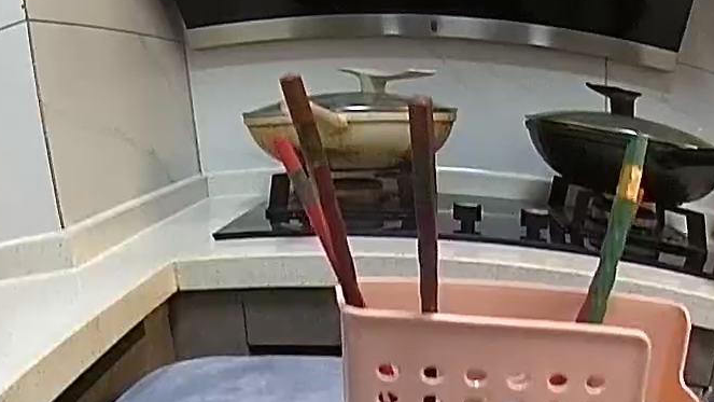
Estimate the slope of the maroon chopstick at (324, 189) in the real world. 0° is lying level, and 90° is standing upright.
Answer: 76°
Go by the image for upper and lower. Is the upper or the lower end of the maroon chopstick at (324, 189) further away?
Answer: lower
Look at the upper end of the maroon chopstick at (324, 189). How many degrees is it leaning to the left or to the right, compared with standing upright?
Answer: left by 12°
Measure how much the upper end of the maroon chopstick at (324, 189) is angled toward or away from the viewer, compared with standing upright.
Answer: toward by 8°
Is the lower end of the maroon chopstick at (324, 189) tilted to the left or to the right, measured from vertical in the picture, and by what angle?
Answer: right by 16°
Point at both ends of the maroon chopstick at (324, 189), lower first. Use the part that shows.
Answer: (355, 307) and (289, 74)
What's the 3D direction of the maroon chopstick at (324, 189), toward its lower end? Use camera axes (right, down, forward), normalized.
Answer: x=0.20, y=0.94, z=0.28
